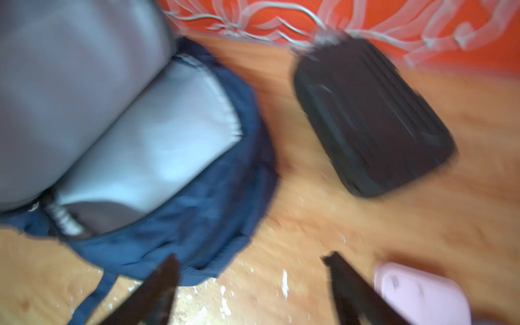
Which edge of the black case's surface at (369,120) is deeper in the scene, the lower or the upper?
The upper edge.
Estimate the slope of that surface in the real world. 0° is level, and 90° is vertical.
2°.
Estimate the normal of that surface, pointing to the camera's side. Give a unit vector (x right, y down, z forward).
[-0.12, -0.32, -0.94]
